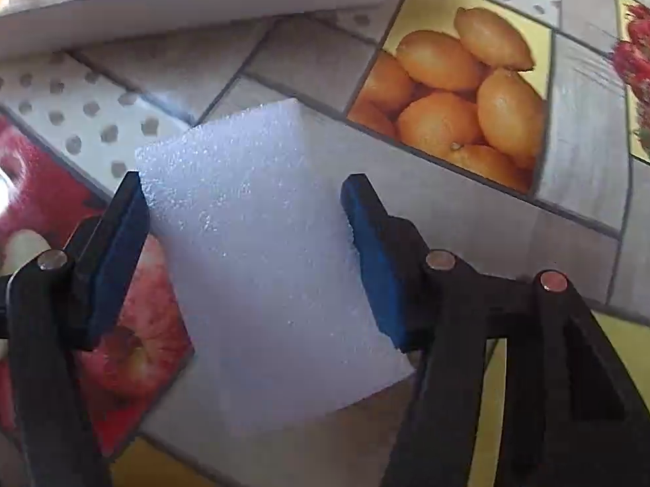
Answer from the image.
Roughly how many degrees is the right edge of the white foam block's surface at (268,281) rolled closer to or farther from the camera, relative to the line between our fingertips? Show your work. Normal (right, down, forward): [0.09, -0.08, -0.99]
Line between the fingertips: [0.98, -0.04, 0.19]
Result: 6 degrees closer
